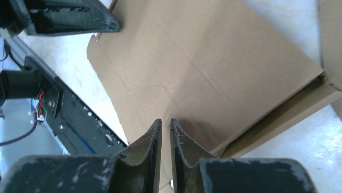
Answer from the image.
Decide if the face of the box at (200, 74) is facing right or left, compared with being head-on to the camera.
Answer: left
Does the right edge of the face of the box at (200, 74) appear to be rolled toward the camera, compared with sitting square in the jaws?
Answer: yes
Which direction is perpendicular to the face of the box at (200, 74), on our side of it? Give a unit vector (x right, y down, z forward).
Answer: [-0.58, 0.00, -0.82]
